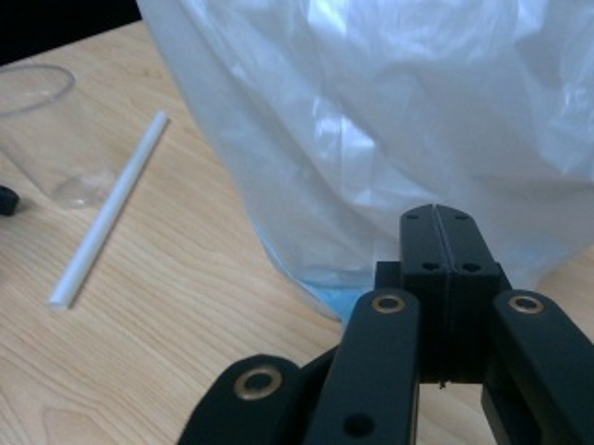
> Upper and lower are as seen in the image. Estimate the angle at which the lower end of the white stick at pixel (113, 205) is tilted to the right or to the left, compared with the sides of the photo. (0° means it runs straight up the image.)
left by 29°
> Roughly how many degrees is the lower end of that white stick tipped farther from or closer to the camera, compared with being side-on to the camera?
closer by 41°
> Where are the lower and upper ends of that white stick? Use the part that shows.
(56, 309) and (164, 113)
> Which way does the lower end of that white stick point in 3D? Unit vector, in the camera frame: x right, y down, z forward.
[-0.08, 0.73, -0.68]
